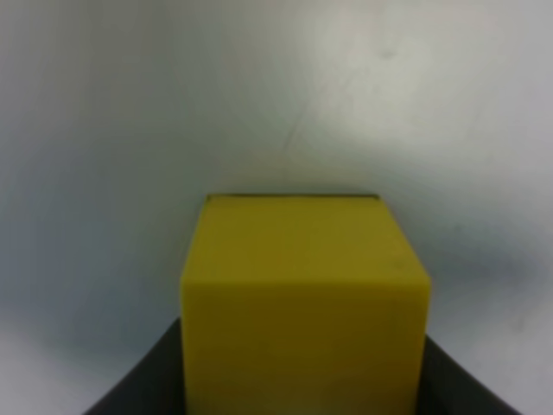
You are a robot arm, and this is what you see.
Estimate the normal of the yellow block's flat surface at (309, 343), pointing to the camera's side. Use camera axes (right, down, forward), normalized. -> x=0.05, y=0.30, z=-0.95
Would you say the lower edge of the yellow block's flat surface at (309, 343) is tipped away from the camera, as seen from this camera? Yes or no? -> yes
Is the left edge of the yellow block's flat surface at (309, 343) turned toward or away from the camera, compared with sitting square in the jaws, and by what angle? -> 3° toward the camera
